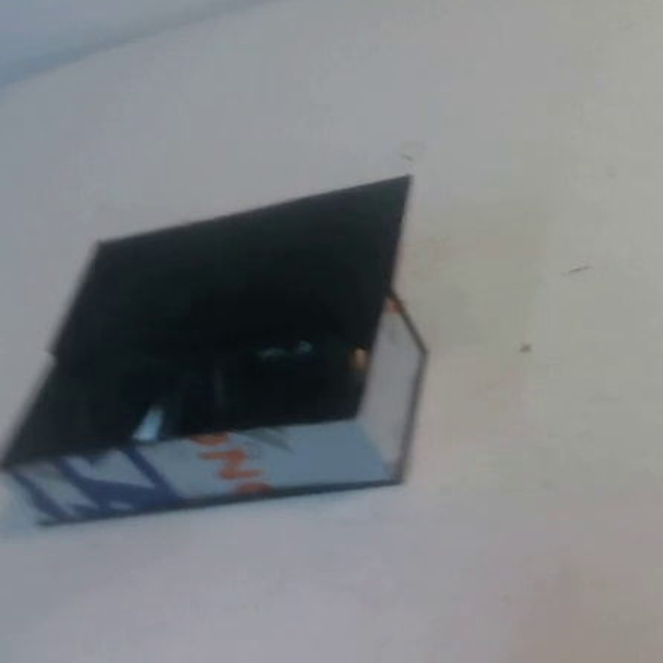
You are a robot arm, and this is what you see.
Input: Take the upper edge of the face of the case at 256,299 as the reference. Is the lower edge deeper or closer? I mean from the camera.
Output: closer
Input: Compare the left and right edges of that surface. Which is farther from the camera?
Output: the left edge
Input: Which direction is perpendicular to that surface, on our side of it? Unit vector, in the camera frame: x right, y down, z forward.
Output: x=-0.48, y=-0.59, z=-0.65
